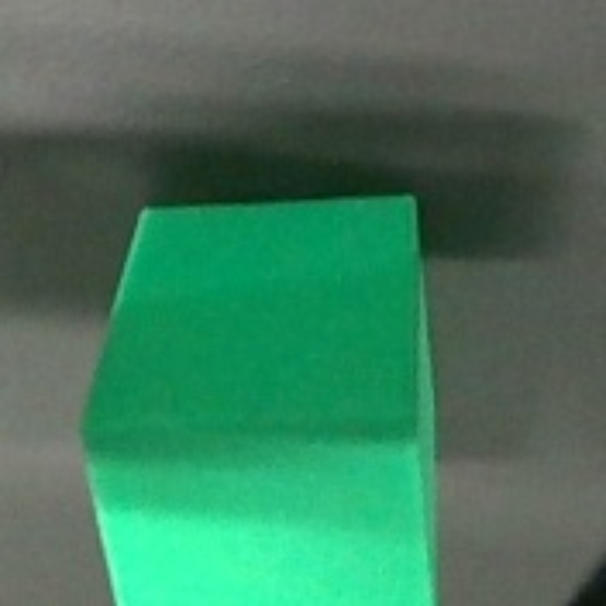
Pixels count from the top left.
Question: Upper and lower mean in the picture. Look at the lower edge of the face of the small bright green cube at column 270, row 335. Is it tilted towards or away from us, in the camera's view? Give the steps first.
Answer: Normal (right, down, forward): [-0.10, -0.74, -0.66]
Result: Towards

